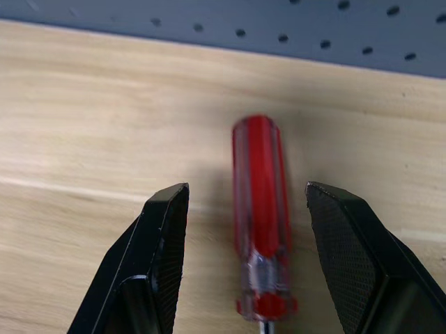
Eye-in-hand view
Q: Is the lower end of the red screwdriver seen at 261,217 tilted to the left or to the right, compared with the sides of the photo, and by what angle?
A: 5° to the right
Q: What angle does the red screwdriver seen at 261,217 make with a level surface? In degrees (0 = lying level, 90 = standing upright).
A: 1°
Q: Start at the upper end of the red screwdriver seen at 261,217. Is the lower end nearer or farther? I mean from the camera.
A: Nearer
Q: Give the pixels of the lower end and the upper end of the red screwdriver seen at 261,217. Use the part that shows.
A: 270,333 and 253,115
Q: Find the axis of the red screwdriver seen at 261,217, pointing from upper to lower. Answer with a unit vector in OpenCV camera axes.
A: x=0.02, y=0.91, z=-0.42
